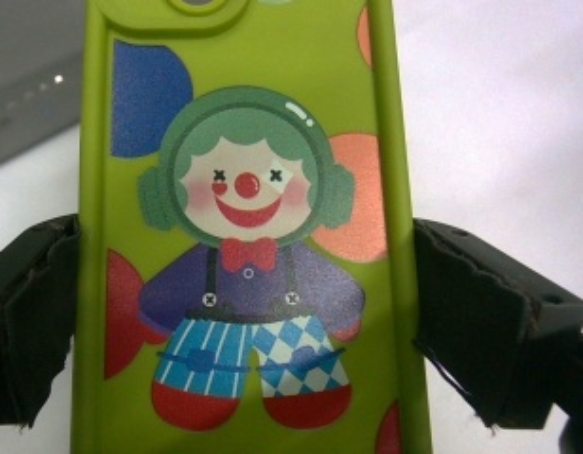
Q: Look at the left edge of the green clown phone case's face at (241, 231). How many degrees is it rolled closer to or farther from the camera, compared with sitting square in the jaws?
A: 0 degrees.
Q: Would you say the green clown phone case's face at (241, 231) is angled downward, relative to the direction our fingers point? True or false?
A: False.
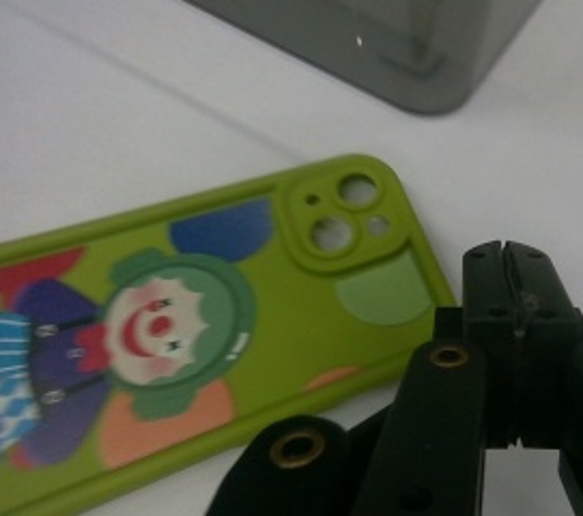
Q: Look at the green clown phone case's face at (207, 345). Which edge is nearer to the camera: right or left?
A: Right.
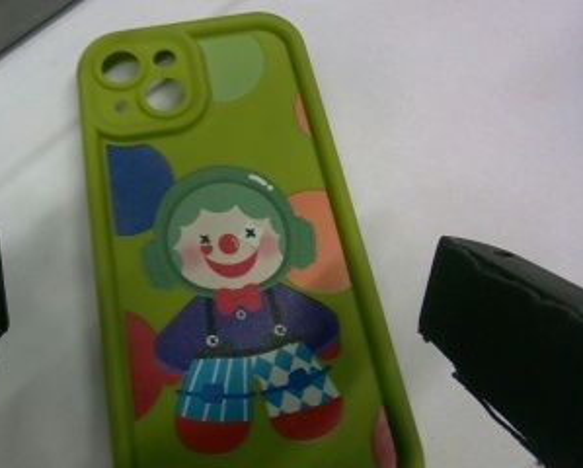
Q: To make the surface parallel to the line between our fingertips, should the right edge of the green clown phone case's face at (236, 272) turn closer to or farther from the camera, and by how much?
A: Turn it 2 degrees farther from the camera.
